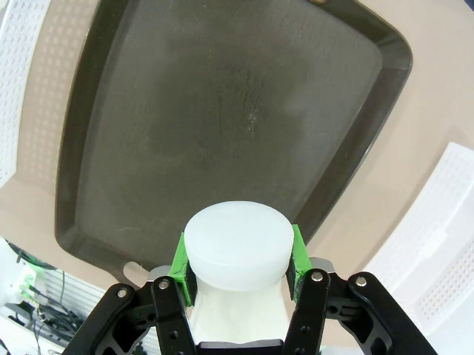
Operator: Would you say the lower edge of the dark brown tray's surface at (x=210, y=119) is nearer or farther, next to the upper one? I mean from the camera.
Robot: farther
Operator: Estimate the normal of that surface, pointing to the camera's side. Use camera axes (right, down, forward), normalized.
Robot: [0.01, 0.42, -0.91]
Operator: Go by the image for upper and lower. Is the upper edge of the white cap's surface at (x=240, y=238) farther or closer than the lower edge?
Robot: farther
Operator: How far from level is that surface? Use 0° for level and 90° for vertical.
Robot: 81 degrees
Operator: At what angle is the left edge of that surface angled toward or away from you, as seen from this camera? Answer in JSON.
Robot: {"direction": "toward", "degrees": 2}
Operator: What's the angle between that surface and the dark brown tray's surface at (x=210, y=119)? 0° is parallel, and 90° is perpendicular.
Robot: 81 degrees
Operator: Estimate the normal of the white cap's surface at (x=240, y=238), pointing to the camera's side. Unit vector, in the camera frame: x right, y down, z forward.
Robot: [0.01, -0.83, -0.56]
